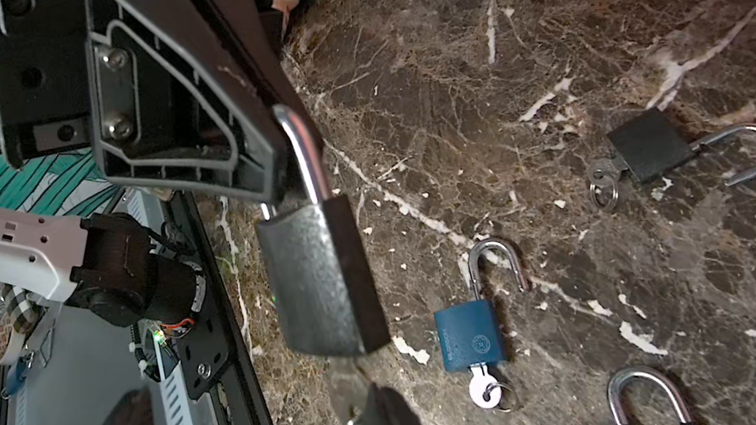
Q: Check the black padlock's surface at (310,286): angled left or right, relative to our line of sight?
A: Left.
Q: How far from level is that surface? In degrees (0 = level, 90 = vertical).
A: 28 degrees.
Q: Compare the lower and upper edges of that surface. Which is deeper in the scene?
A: The lower edge.
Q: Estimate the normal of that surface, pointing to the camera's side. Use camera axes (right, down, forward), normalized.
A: [-0.61, 0.20, -0.77]
